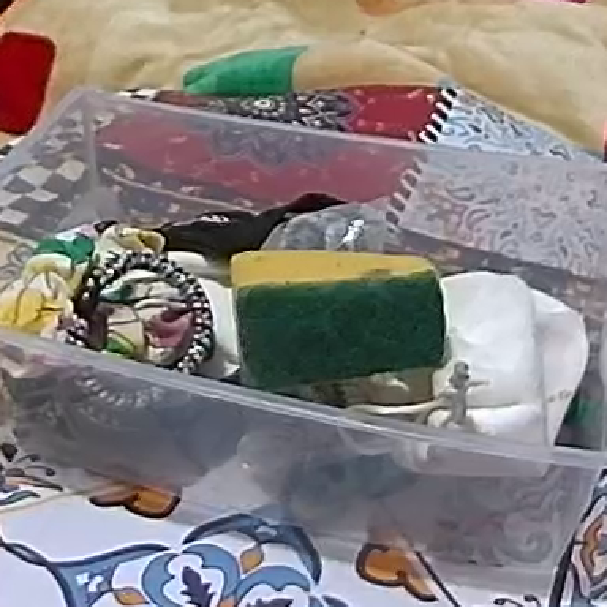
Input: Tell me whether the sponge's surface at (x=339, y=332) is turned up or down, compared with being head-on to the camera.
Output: Down
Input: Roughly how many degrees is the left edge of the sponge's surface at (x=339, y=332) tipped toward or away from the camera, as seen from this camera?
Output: 8° toward
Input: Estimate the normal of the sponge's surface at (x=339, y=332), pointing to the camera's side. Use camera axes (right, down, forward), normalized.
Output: [0.09, 0.38, -0.92]
